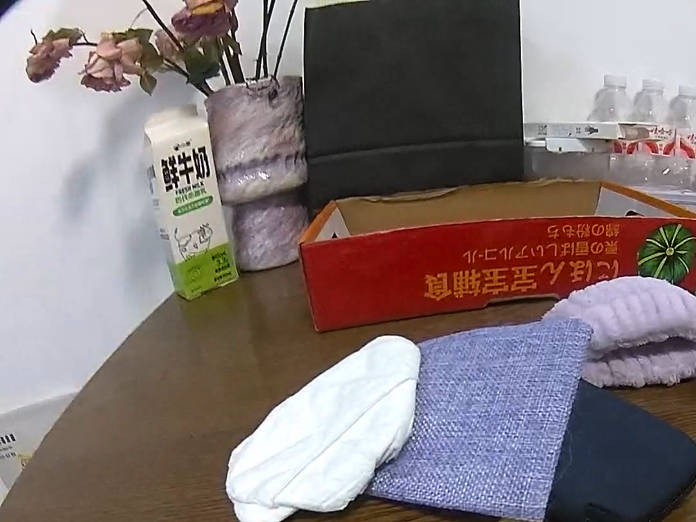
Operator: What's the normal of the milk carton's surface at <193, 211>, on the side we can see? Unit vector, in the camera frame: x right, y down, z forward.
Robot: x=0.53, y=0.11, z=-0.84
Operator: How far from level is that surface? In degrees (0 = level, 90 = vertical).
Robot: 89°
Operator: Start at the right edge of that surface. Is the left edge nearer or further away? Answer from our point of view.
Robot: nearer
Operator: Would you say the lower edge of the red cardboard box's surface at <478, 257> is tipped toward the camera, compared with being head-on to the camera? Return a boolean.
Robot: false
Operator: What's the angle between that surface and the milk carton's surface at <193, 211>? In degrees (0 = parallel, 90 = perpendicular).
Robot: 37°
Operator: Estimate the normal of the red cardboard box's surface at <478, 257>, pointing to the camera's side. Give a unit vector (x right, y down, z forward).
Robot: x=-0.06, y=0.30, z=-0.95
